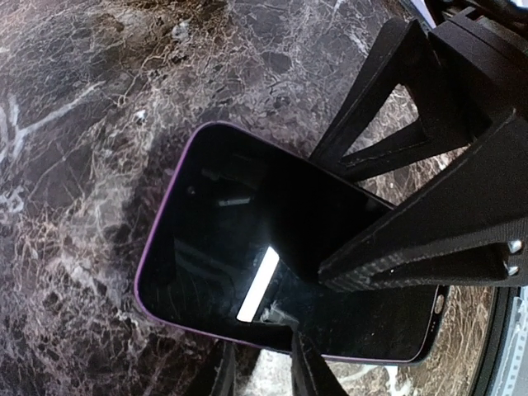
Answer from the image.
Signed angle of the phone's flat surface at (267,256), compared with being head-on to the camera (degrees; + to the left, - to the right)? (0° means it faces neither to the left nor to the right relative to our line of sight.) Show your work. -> Normal (right, down, forward): x=0.37, y=-0.17, z=-0.92
Result: -22
